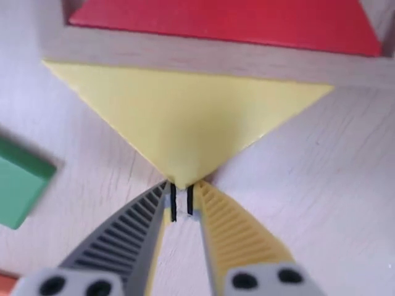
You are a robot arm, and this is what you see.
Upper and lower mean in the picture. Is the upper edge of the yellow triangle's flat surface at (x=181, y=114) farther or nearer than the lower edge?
Nearer.
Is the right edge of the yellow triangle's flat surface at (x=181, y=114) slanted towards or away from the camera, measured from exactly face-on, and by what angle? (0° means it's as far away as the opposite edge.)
3° towards.
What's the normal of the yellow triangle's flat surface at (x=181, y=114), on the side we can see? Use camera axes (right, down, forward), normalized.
(0.01, 0.48, -0.88)
